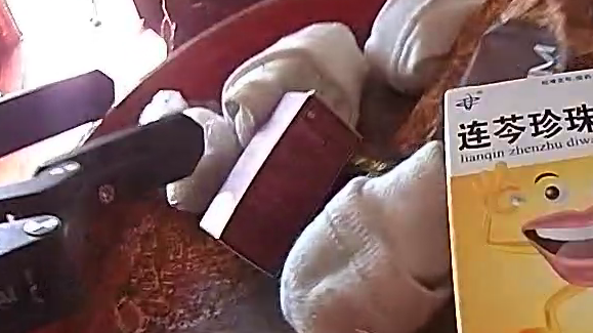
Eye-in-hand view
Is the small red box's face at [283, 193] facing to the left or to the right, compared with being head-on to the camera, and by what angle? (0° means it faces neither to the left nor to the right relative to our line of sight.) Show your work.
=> Normal (right, down, forward): (0.37, 0.23, -0.90)
Result: right by 22°
